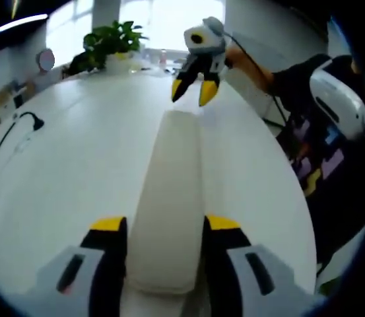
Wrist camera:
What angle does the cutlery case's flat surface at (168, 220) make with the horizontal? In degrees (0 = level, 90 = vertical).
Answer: 2 degrees.
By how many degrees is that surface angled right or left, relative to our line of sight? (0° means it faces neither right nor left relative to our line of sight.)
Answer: Right by 4 degrees.
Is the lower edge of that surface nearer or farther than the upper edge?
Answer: Nearer.
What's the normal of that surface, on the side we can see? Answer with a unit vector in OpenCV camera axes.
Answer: (0.13, -0.73, -0.67)
